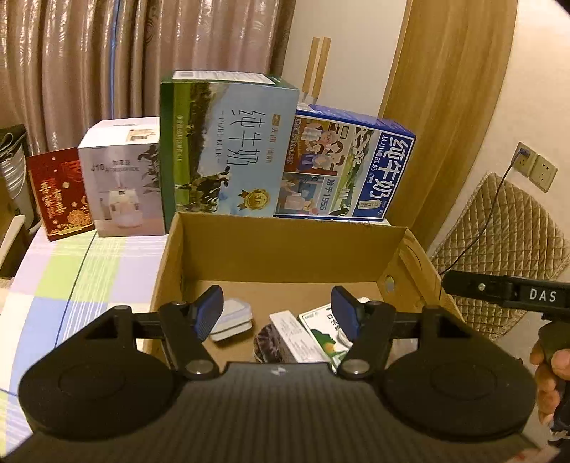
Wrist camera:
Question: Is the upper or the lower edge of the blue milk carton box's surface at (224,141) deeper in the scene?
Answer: Lower.

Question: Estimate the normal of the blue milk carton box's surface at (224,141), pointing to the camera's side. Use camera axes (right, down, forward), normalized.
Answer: (0.31, 0.66, -0.69)

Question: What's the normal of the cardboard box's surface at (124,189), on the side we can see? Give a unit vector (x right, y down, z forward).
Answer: (0.30, 0.66, -0.69)

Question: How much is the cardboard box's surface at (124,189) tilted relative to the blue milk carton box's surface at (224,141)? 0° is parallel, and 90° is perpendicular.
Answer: 1 degree.

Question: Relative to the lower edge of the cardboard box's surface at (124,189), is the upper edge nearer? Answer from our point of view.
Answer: Yes.

